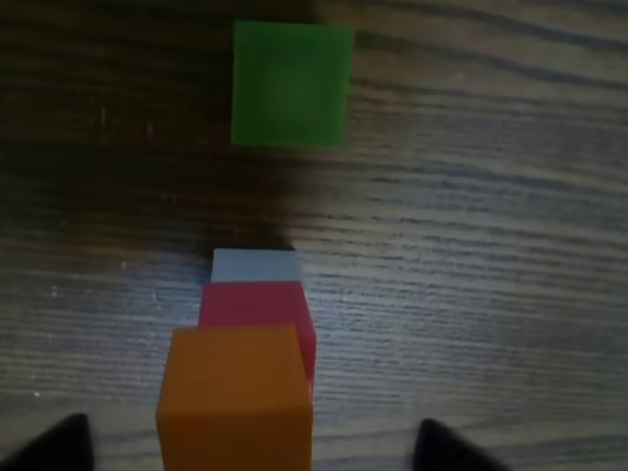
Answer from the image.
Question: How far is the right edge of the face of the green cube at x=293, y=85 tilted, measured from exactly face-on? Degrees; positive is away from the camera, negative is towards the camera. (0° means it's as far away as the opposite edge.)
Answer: 7

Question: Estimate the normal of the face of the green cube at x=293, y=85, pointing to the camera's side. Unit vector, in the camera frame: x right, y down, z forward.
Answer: (0.16, 0.34, -0.93)

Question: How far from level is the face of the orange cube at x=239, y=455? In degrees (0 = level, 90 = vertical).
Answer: 4°

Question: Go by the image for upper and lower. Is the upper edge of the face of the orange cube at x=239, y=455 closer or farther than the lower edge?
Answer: closer

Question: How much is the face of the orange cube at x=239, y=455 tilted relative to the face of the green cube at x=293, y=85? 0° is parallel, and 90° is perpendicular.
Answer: 4°

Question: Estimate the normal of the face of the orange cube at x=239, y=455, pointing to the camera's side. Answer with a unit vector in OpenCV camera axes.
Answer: (0.17, 0.27, -0.95)

